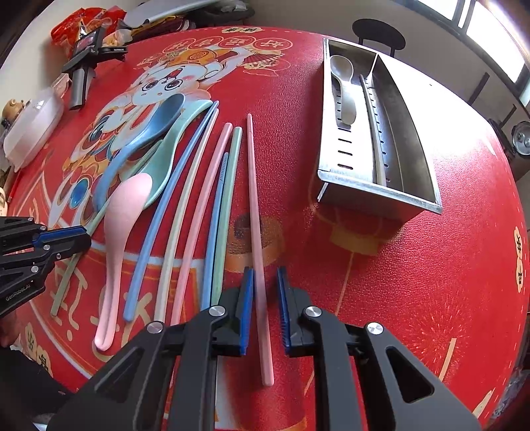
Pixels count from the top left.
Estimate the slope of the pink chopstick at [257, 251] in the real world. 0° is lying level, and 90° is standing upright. 0°
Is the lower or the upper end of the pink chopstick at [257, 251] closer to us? the lower end
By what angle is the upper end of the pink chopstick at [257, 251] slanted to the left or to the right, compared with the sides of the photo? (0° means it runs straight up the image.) to the left by 4°
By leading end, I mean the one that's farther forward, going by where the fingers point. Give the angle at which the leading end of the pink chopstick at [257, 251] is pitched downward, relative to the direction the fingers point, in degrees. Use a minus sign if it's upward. -54
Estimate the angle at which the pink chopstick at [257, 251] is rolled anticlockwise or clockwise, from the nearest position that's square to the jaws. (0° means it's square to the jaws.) anticlockwise by 6°
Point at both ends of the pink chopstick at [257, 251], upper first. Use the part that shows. [249, 113] and [268, 386]
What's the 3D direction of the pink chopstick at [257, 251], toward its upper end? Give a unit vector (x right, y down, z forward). x=-0.08, y=-0.92, z=0.39
